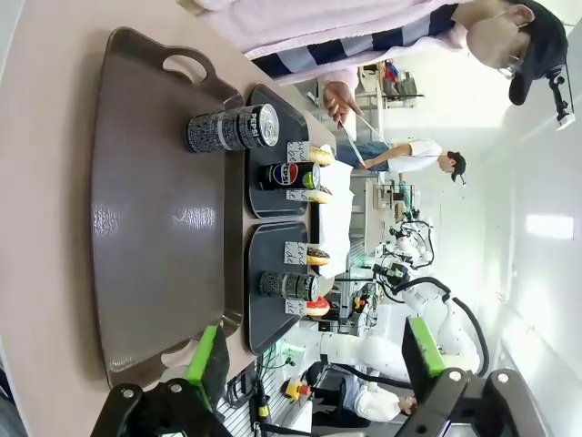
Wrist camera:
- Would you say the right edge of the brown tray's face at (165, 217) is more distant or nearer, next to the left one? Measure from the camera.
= more distant
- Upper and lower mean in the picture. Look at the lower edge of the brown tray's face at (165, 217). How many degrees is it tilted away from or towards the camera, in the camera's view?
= 1 deg away
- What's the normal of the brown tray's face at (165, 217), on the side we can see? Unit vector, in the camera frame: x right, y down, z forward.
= [0.93, 0.02, -0.37]
